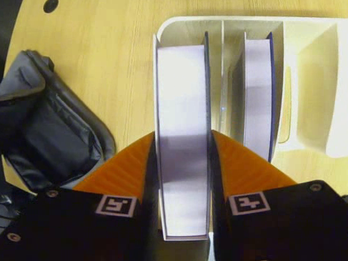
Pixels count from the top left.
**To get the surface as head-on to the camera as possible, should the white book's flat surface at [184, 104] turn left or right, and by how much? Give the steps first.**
Normal (right, down, forward): x=-0.07, y=0.10, z=-0.99
Result: Turn it 1° right.

